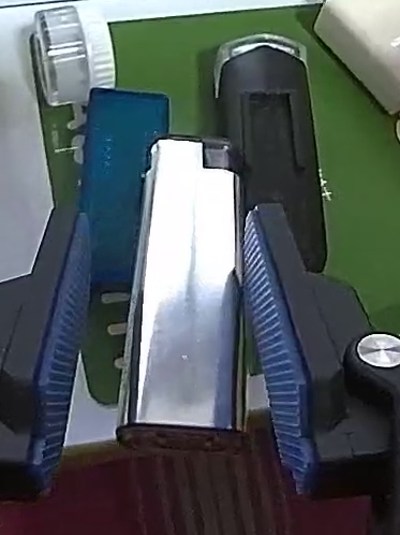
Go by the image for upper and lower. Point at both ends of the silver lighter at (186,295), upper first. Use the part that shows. (189,138) and (183,451)
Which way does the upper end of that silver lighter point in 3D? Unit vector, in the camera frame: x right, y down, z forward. x=0.00, y=-0.79, z=0.62
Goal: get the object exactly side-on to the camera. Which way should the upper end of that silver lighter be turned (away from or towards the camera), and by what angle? Turn it 38° towards the camera
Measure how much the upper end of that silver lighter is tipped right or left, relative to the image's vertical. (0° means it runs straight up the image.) 1° right
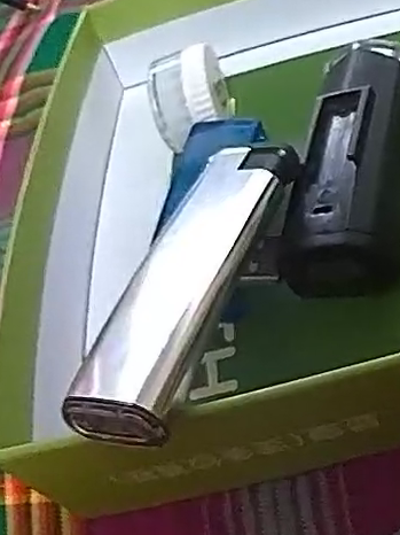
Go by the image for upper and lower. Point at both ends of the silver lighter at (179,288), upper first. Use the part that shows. (273,135) and (102,449)
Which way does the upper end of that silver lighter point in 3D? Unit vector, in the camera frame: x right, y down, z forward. x=0.40, y=-0.64, z=0.65
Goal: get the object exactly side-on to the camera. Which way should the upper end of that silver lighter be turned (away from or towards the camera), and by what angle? Turn it 41° towards the camera
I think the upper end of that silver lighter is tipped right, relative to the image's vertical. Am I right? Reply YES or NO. YES
